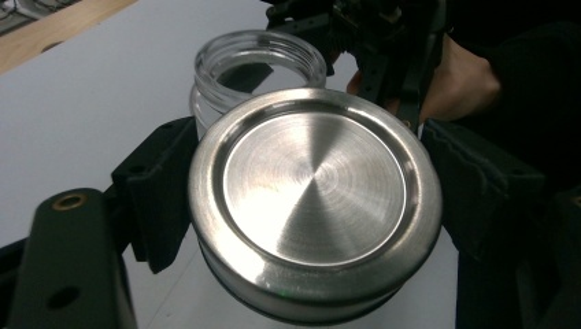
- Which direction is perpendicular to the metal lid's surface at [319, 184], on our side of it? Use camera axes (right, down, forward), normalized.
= (0.02, -0.48, -0.87)
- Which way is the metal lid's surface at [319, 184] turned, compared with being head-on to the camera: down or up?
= Up.
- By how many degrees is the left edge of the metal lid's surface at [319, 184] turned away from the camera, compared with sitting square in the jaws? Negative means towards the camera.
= -1
